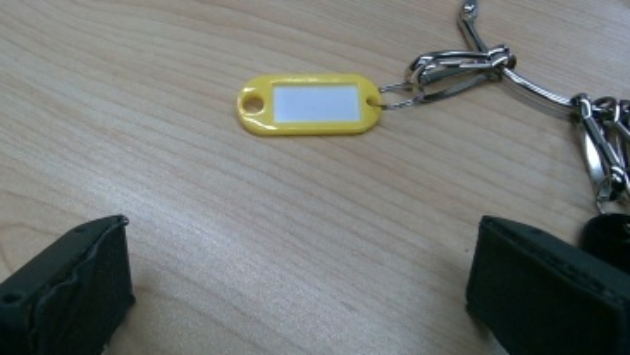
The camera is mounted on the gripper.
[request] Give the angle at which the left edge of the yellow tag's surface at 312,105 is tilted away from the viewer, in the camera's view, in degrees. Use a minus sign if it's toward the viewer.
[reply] -5
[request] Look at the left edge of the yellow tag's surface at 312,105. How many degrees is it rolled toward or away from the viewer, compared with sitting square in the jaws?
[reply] 2° away
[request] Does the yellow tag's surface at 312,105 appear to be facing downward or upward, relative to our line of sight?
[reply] up
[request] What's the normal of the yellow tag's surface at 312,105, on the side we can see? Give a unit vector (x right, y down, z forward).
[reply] [0.09, -0.40, -0.91]
